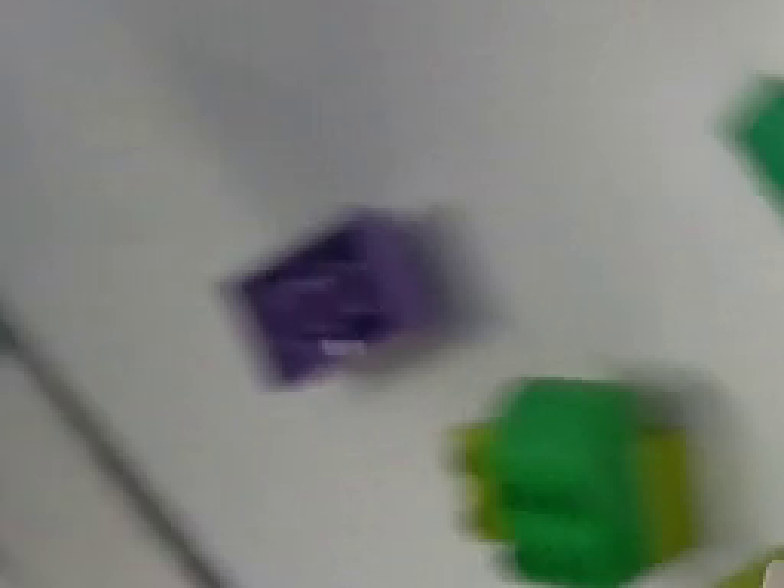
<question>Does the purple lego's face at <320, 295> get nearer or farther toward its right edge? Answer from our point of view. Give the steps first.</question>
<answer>Normal (right, down, forward): [-0.74, 0.18, -0.65]
Result: Nearer</answer>
